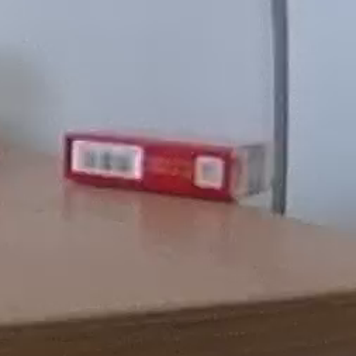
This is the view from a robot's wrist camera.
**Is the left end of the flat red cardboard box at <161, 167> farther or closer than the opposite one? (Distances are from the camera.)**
Farther.

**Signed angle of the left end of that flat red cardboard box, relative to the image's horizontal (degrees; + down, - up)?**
-7

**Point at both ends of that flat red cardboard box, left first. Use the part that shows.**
<61, 154> and <261, 180>

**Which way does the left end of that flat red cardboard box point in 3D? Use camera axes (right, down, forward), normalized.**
(-0.92, -0.11, 0.37)

